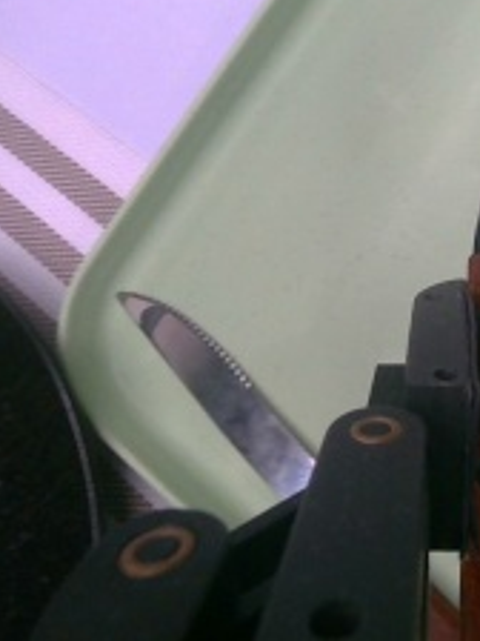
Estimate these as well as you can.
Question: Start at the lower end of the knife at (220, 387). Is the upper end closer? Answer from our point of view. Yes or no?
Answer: No

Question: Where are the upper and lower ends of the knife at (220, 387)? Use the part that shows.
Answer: (131, 285) and (305, 484)

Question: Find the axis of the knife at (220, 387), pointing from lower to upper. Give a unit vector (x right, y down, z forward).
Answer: [-0.60, -0.68, 0.43]

